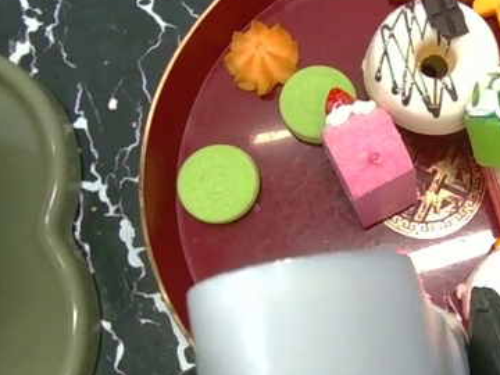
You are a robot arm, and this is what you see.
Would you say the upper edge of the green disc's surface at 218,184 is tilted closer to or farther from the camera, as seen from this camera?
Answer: farther from the camera
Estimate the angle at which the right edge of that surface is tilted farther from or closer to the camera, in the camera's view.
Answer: 16 deg closer to the camera
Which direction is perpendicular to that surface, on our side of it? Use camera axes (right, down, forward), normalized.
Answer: (-0.23, -0.24, -0.94)
